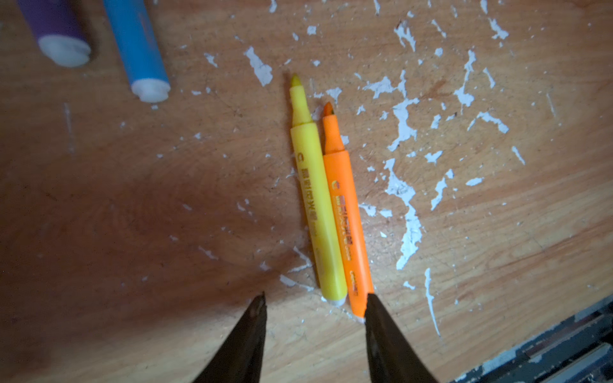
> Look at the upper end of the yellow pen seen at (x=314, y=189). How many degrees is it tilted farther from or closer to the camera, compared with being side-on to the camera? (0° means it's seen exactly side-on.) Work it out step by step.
Ends: upper (x=294, y=74); lower (x=336, y=306)
Axis, lower to upper (right, down, forward): [-0.19, -0.97, -0.11]
Result: 8° closer
